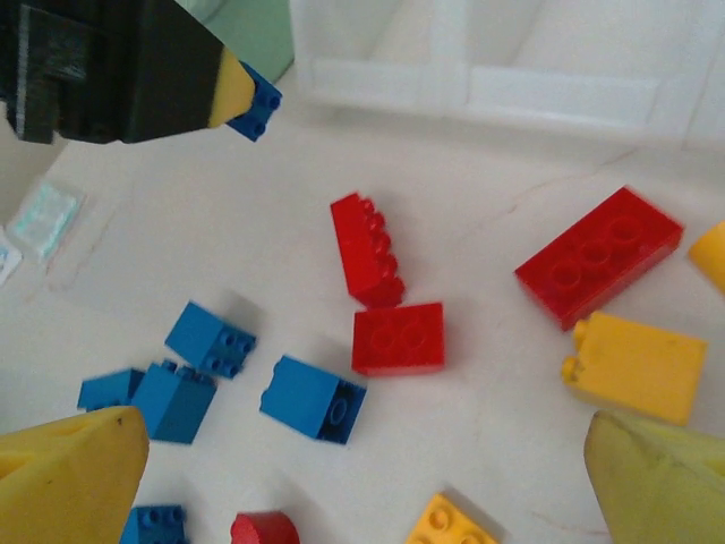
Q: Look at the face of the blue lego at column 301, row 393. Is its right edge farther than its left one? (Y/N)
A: N
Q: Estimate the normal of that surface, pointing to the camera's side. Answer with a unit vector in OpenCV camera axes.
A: x=-0.43, y=-0.41, z=-0.81
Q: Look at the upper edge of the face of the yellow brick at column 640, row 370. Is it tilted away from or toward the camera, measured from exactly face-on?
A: away
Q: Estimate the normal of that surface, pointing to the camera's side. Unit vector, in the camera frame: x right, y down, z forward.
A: x=-0.44, y=-0.39, z=-0.81
